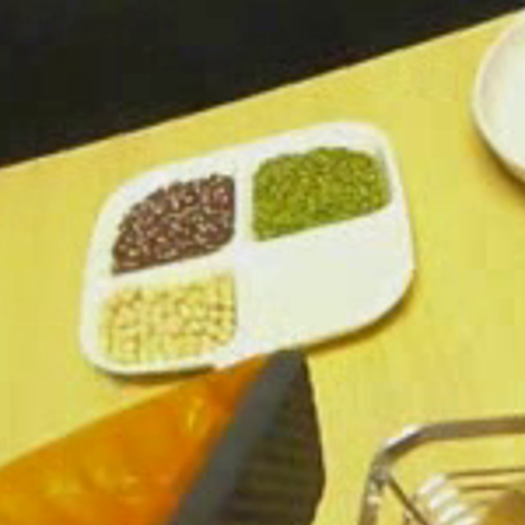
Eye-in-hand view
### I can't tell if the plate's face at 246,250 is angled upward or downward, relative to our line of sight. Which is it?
Up.

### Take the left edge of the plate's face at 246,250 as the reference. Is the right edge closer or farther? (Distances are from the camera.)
Closer.

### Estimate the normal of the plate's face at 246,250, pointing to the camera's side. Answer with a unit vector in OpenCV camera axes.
x=-0.37, y=-0.68, z=-0.63

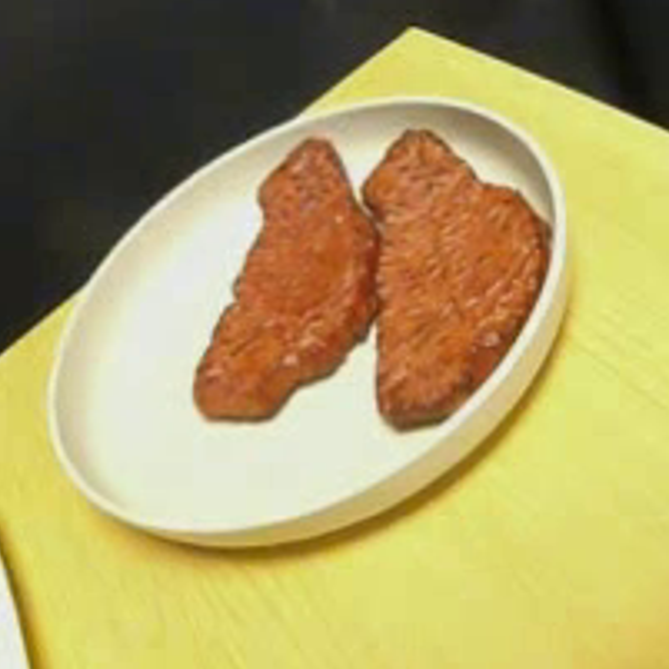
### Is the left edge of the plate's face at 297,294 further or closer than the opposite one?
Further.

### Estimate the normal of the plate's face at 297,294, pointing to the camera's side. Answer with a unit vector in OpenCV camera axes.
x=-0.54, y=-0.54, z=-0.65

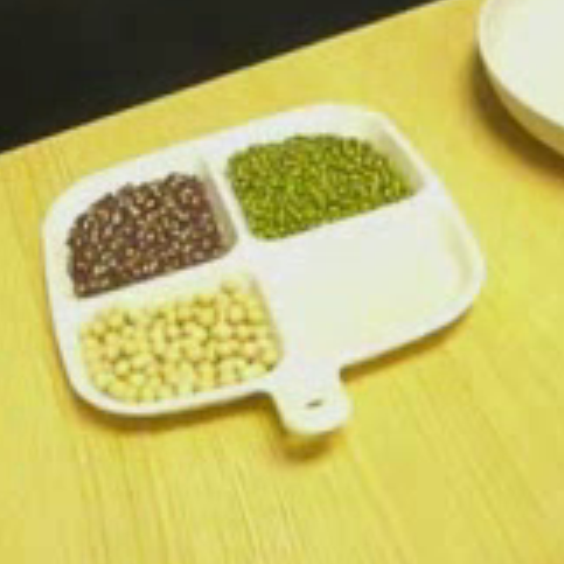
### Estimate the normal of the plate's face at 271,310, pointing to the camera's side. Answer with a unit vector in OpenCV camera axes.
x=-0.19, y=-0.72, z=-0.67

